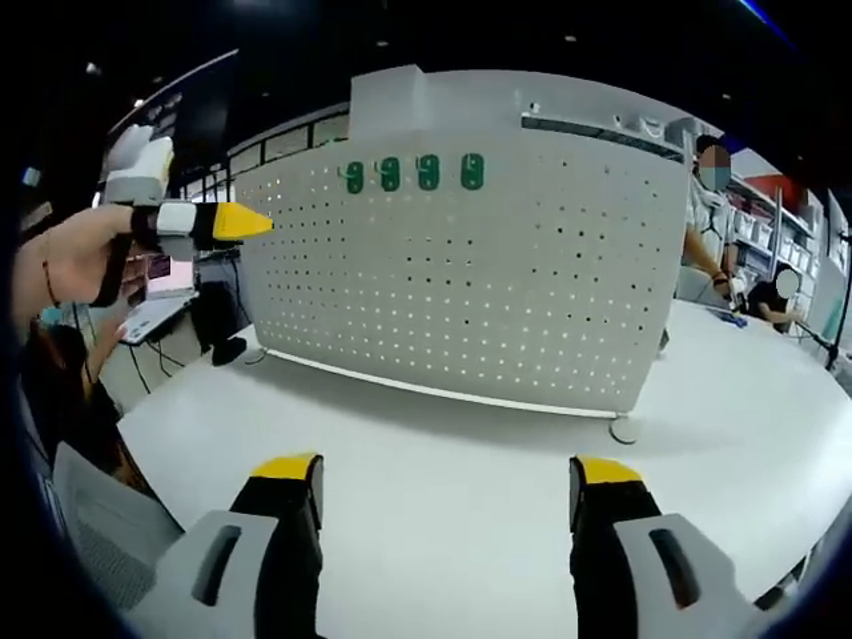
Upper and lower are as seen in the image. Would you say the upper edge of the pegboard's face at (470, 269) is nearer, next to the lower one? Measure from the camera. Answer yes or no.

yes

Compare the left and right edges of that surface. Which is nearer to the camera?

right

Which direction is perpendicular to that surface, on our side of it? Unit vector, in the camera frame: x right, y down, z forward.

x=-0.32, y=0.39, z=-0.86

